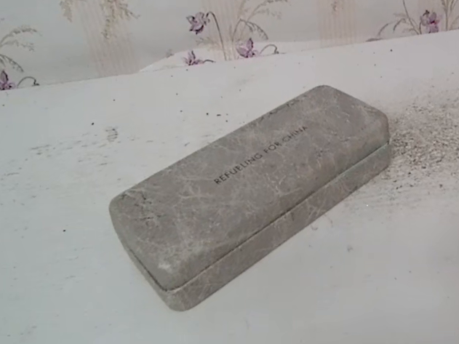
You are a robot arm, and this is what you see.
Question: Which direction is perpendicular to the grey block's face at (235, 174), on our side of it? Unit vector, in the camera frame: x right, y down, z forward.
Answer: x=-0.17, y=-0.77, z=-0.62

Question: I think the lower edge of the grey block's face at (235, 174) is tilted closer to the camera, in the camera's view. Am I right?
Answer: Yes

